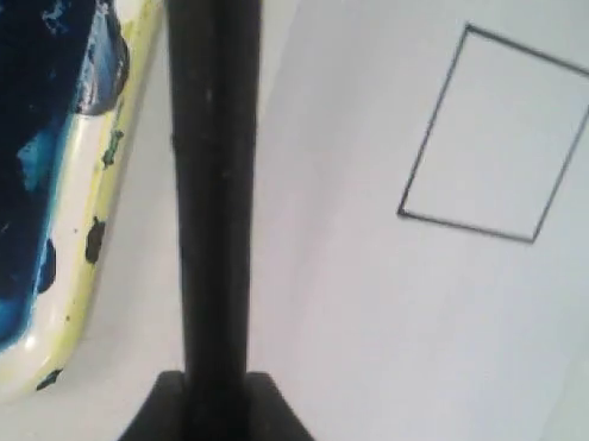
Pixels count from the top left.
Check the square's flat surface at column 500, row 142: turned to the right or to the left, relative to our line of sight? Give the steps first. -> Normal (right, down, forward): x=0.48, y=0.23, z=-0.85
Result: Right.
